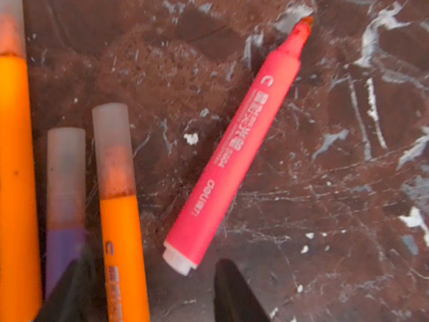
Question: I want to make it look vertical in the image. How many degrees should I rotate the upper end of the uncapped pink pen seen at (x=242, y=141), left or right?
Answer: Turn it 29 degrees left

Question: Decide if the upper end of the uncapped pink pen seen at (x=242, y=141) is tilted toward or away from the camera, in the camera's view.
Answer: Away

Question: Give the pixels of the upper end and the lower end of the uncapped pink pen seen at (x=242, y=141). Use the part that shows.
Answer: (x=310, y=15) and (x=172, y=269)

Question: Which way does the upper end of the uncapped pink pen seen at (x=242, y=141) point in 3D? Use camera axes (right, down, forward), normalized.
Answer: x=0.51, y=-0.82, z=0.26

